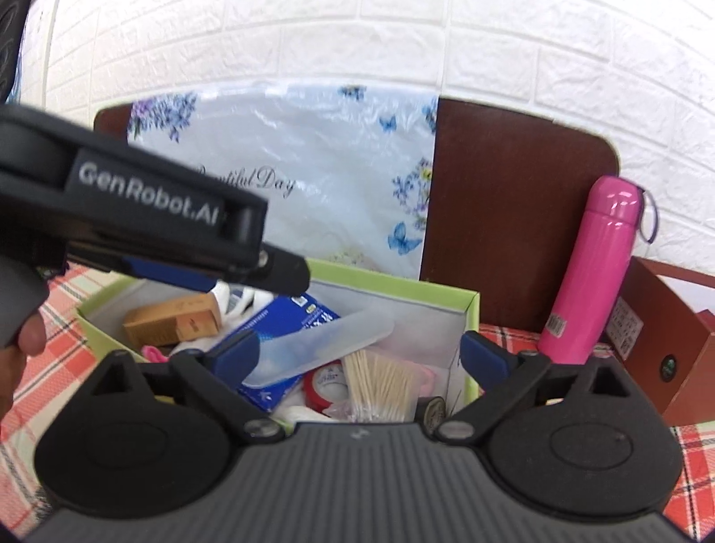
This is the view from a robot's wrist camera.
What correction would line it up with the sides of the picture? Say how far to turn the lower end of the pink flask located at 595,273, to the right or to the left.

Turn it to the right by 19°.

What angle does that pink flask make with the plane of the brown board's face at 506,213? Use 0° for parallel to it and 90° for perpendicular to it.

9°.

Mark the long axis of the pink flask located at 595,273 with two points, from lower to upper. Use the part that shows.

557,364 and 621,178

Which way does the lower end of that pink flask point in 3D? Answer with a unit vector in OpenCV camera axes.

(-0.23, 0.93, 0.29)

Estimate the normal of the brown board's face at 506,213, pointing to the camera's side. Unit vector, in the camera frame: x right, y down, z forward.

(-0.28, 0.38, -0.88)

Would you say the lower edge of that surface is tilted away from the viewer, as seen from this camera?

Yes.

